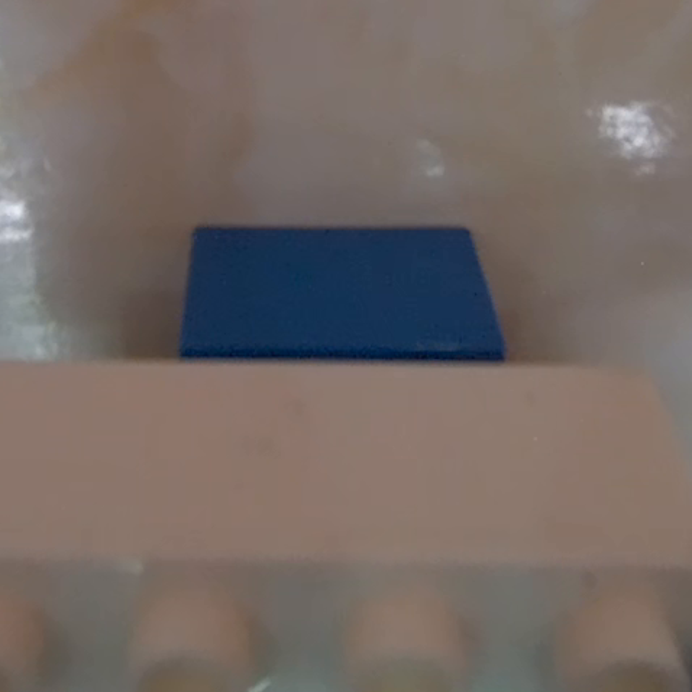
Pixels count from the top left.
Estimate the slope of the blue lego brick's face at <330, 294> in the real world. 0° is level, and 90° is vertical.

87 degrees

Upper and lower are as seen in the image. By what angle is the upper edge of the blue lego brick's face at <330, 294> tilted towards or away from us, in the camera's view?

52 degrees away

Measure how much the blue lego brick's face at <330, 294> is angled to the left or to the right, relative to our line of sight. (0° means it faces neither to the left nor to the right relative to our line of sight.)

4 degrees right

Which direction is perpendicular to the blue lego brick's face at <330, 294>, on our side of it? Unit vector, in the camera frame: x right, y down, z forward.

[0.06, -0.76, -0.65]

